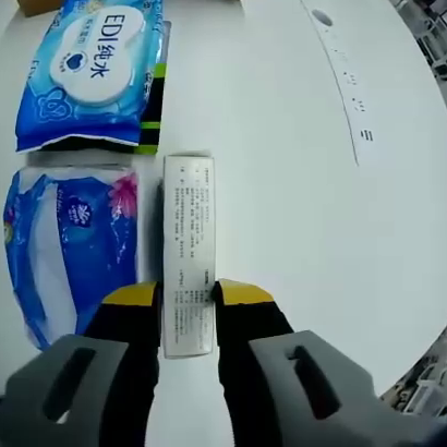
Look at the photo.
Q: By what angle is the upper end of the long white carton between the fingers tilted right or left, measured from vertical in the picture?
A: 0°
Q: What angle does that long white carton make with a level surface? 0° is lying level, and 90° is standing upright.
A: 11°
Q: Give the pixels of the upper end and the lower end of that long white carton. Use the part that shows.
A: 189,156 and 188,357
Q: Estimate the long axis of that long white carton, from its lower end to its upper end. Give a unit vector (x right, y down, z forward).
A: (-0.04, -0.98, 0.19)
